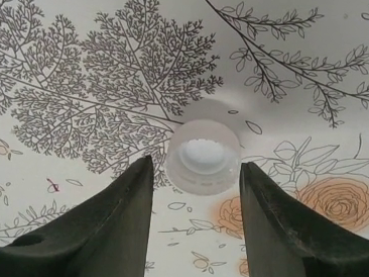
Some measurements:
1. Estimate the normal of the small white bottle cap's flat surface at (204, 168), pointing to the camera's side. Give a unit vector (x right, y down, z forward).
x=0.02, y=0.34, z=-0.94
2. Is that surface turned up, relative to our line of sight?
No
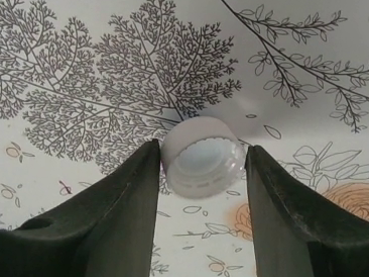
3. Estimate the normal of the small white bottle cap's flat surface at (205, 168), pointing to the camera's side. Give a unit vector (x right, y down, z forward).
x=0.17, y=0.49, z=-0.85
